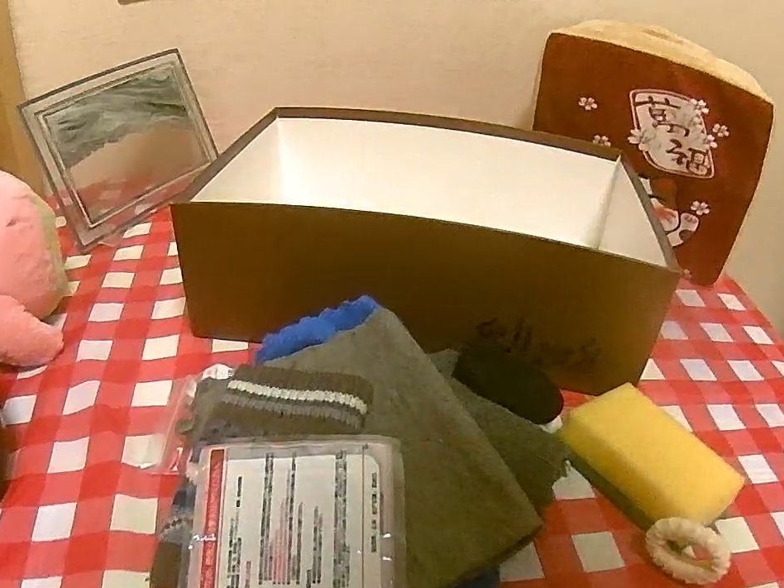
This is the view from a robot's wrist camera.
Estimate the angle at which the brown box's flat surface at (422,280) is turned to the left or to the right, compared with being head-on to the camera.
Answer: 8 deg left
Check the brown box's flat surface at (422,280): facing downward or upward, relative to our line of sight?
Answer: down
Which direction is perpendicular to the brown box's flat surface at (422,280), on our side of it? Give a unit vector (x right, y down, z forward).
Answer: (-0.16, 0.53, -0.83)
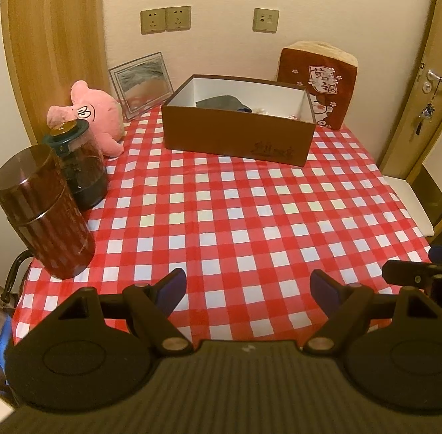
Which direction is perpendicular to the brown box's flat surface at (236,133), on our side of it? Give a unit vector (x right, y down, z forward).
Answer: (-0.19, 0.75, -0.64)
